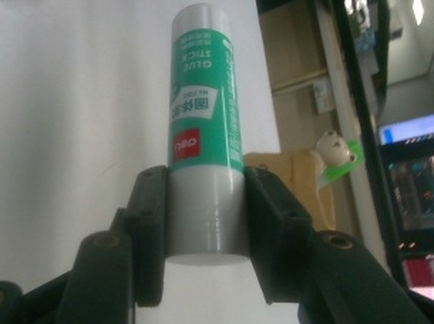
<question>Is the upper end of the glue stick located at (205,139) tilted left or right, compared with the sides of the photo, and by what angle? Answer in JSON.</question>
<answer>{"direction": "left", "degrees": 1}</answer>
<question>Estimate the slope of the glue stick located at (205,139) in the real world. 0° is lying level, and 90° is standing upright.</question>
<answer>1°</answer>
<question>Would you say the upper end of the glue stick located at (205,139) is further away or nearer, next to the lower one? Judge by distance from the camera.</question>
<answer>further away</answer>
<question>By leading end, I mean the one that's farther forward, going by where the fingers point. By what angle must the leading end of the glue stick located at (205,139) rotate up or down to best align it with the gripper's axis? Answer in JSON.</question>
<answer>{"turn": "down", "degrees": 50}</answer>
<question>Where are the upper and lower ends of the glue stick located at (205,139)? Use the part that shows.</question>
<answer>(201,4) and (207,264)</answer>
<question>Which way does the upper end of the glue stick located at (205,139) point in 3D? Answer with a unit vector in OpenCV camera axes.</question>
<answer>x=-0.03, y=-0.91, z=0.41</answer>
